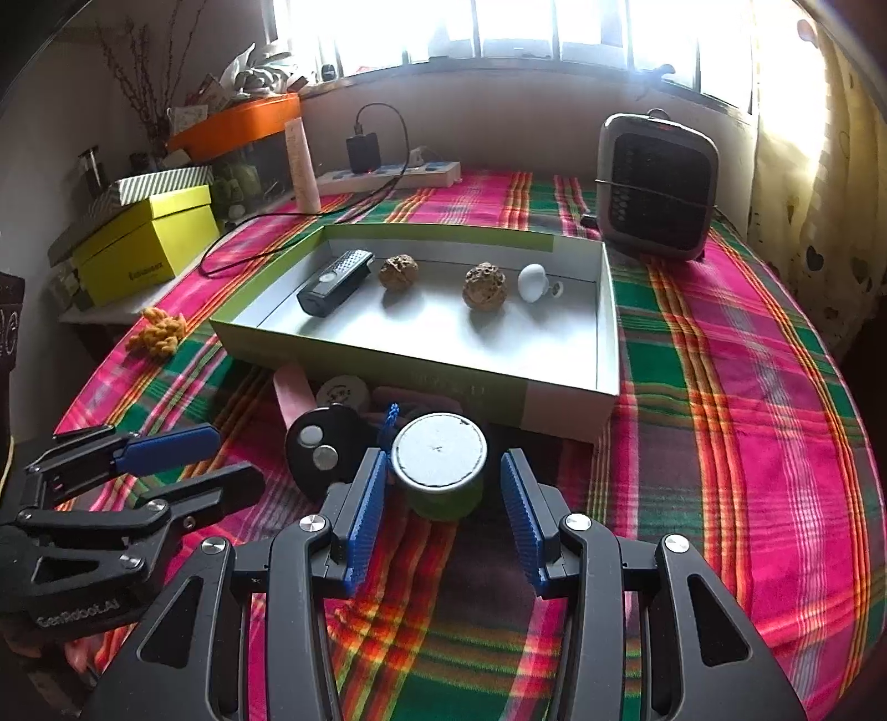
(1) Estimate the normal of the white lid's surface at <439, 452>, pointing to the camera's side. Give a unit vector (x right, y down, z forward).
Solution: [-0.10, -0.71, -0.70]
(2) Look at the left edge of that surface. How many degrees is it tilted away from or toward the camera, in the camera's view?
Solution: 7° away
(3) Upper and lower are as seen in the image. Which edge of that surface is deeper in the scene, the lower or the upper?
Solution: upper
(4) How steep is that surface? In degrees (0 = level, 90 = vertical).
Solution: 1°
